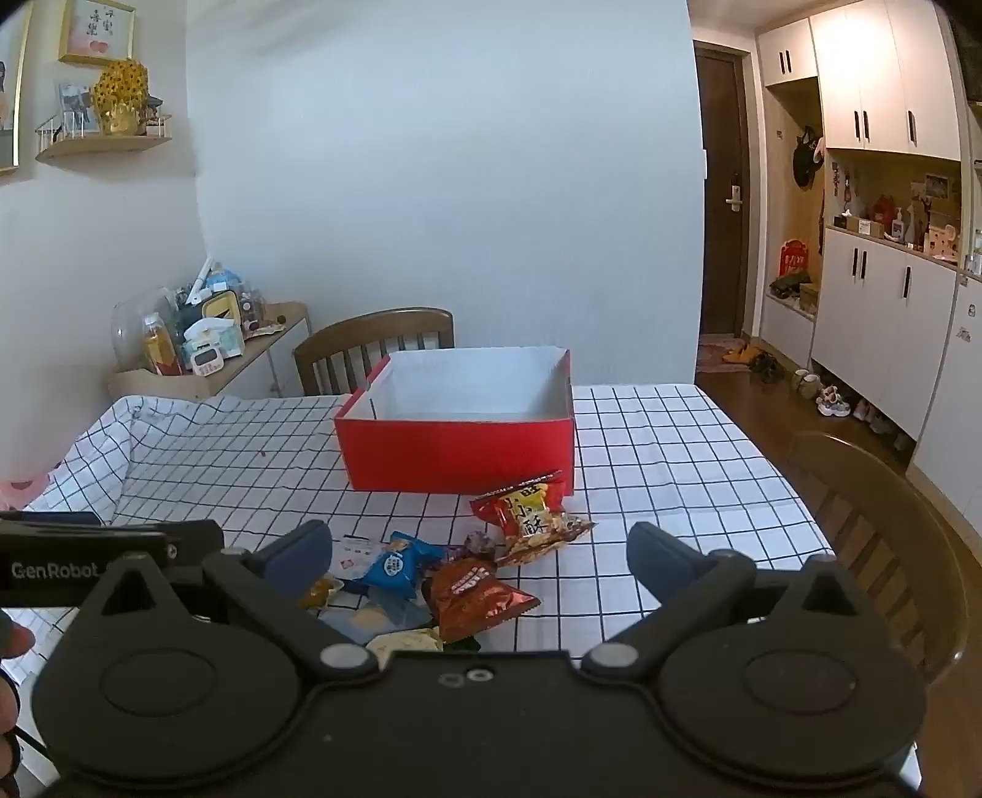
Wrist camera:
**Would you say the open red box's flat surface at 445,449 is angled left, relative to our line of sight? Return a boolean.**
True

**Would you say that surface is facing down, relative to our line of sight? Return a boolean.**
True

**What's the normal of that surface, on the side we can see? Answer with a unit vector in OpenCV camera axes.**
[-0.12, 0.52, -0.85]

